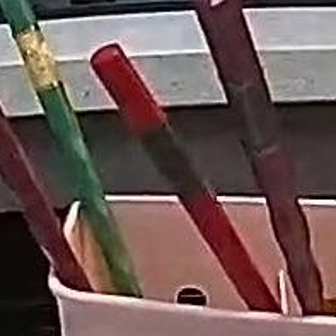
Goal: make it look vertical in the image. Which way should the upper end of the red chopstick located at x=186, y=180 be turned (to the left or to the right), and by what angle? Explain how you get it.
Ends: upper x=99, y=48; lower x=268, y=316
Result: turn it to the right by 32°
